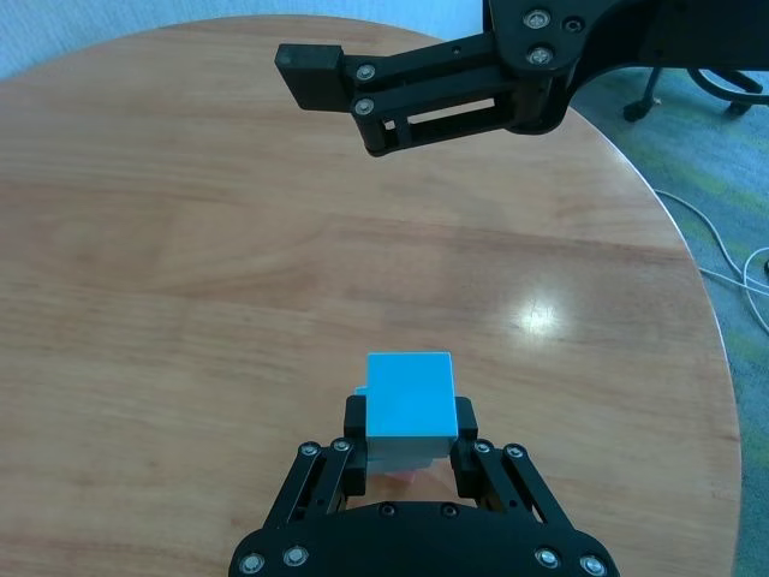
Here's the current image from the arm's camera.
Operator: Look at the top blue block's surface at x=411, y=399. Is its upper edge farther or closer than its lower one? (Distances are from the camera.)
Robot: farther
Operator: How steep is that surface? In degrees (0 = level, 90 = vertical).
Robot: 7 deg
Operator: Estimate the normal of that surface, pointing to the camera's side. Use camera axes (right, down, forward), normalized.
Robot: x=-0.02, y=-0.61, z=-0.79
